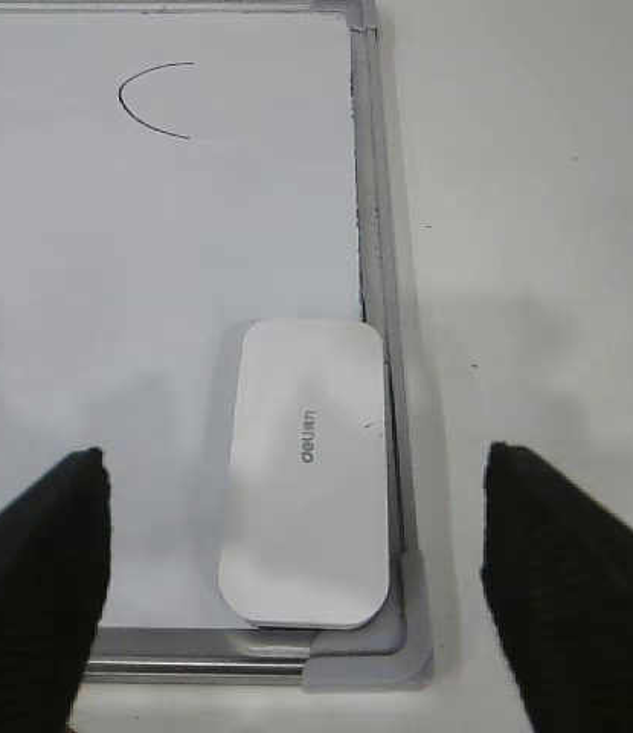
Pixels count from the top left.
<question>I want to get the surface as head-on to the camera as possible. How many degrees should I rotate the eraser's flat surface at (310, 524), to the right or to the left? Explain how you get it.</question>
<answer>Normal (right, down, forward): x=0.02, y=-0.47, z=-0.88
Result: Turn it 1° left.</answer>
